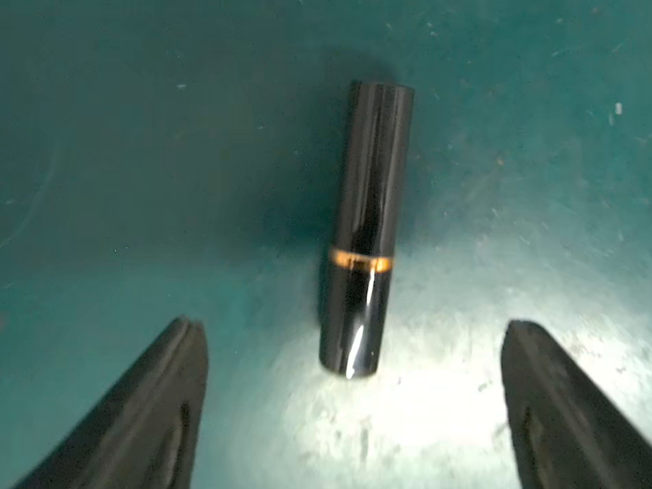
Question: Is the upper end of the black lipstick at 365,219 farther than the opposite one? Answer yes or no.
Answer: No

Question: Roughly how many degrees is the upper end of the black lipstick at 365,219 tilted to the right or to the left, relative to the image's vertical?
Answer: 8° right

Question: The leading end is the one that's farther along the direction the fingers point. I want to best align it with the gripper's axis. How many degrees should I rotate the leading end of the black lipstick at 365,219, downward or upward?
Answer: Turn it 59° down

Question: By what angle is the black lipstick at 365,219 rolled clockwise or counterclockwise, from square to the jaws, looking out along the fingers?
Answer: 11° CW

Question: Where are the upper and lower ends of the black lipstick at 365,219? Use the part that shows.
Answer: 385,82 and 342,377

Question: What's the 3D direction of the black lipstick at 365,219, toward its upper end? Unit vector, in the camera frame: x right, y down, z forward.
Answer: x=0.15, y=-0.96, z=-0.24

